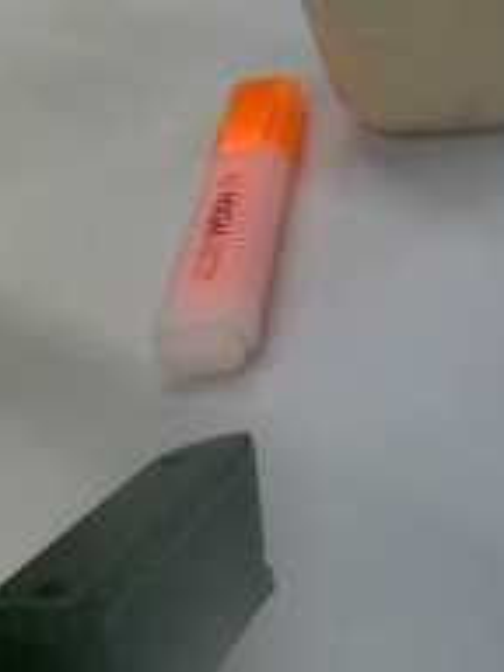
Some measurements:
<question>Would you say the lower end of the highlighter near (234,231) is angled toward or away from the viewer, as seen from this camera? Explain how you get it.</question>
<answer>Ends: lower (192,381); upper (279,73)
Axis, upper to lower (right, down, forward): (-0.17, 0.74, -0.65)
Result: toward</answer>
